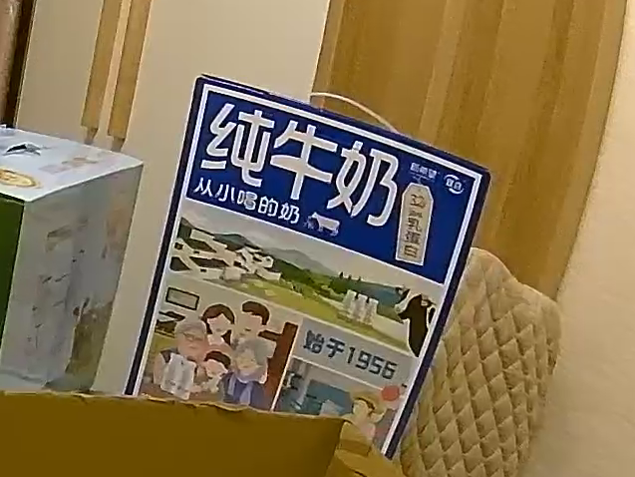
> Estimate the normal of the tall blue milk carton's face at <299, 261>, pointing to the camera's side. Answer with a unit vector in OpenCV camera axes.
(0.00, 0.15, -0.99)
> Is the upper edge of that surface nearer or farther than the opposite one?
nearer
